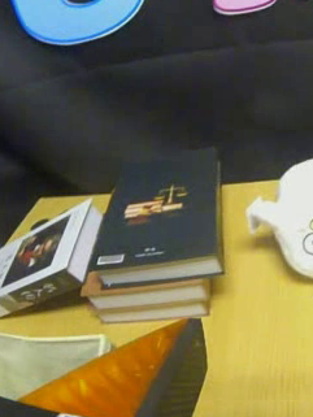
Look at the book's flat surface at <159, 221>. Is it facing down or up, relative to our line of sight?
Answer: up
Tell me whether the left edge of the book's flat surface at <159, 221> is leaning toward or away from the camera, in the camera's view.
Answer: away from the camera
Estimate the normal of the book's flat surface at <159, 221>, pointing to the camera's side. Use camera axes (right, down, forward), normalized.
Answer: (-0.29, -0.77, -0.56)
